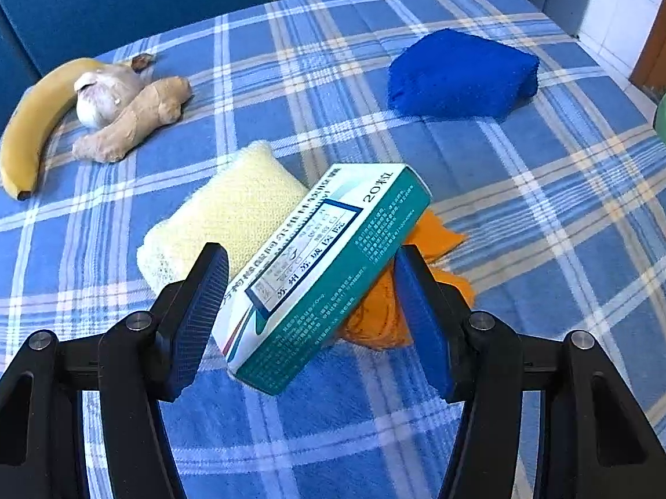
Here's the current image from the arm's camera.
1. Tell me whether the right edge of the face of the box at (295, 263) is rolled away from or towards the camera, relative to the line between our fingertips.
Towards.
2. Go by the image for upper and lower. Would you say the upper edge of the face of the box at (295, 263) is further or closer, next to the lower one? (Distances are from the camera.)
Further.
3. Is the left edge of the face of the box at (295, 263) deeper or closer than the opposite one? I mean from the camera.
Deeper.
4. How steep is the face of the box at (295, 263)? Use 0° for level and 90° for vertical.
34 degrees.
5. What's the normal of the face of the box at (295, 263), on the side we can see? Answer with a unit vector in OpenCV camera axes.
(-0.54, -0.57, -0.63)
